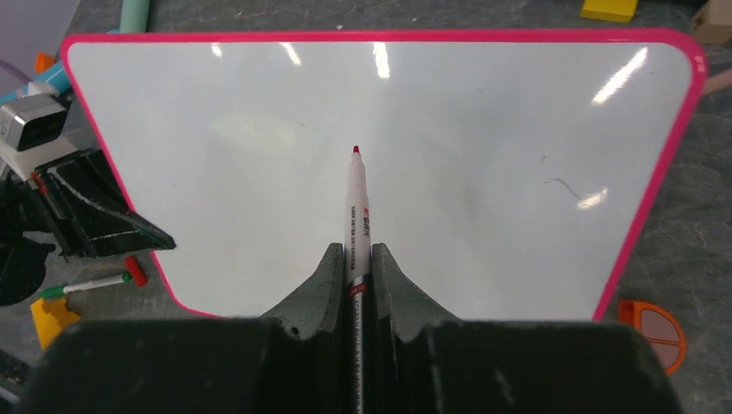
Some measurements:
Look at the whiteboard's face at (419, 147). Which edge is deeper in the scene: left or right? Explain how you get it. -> Normal (right, down, forward): [-0.25, 0.56, -0.79]
Result: left
